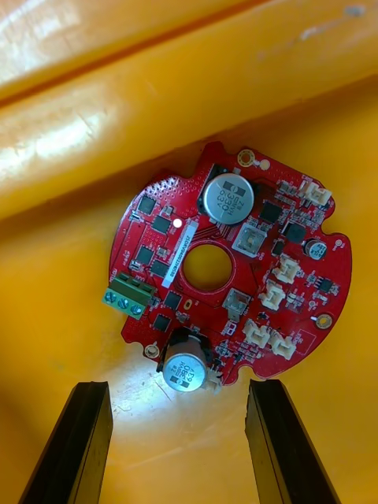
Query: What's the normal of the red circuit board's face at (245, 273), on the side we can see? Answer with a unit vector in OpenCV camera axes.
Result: (-0.04, 0.28, -0.96)
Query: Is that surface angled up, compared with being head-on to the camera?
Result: no
